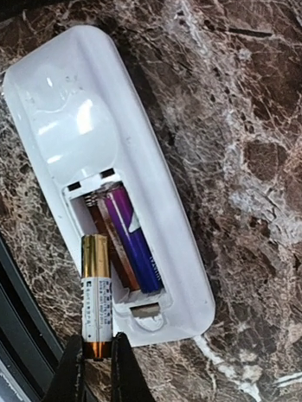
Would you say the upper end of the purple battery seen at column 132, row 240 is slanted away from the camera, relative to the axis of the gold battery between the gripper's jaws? nope
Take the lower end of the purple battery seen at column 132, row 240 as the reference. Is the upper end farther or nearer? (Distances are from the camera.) nearer
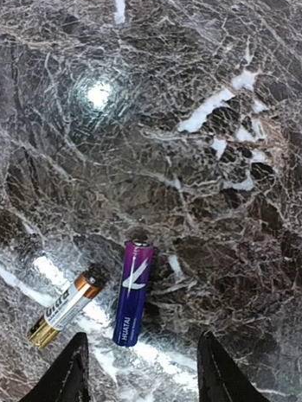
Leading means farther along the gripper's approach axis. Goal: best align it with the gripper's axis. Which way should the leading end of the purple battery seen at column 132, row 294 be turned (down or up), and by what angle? turn it down by 67 degrees
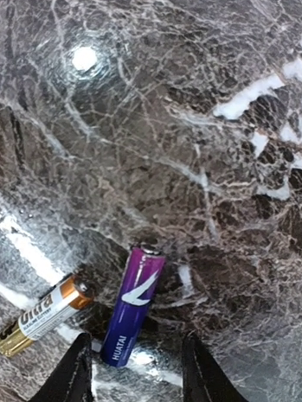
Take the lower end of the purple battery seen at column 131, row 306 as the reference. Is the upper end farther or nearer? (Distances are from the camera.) nearer
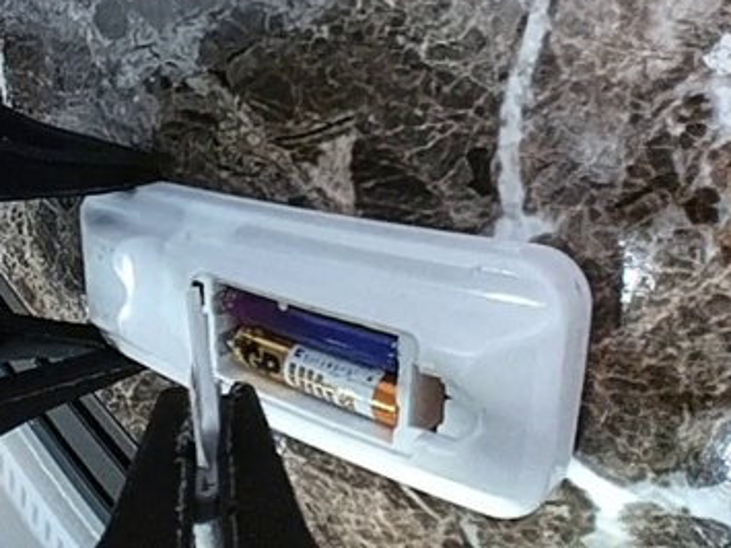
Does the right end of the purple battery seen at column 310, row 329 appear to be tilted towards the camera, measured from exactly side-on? yep
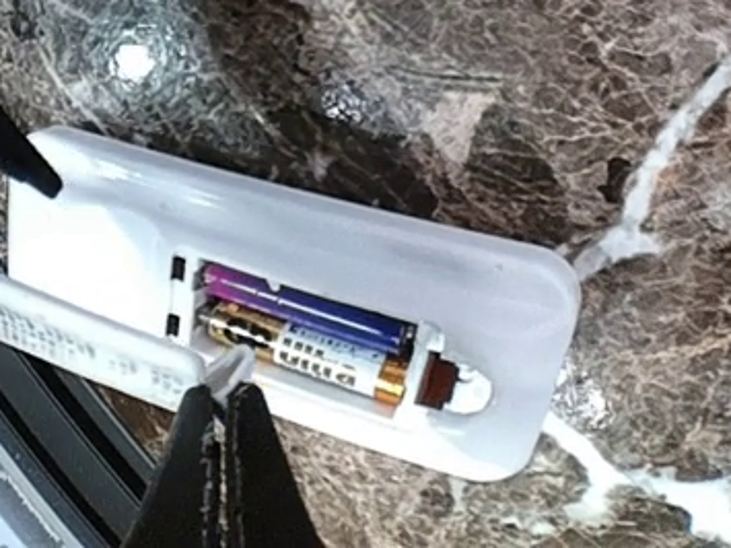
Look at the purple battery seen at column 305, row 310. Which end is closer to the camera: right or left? the right end
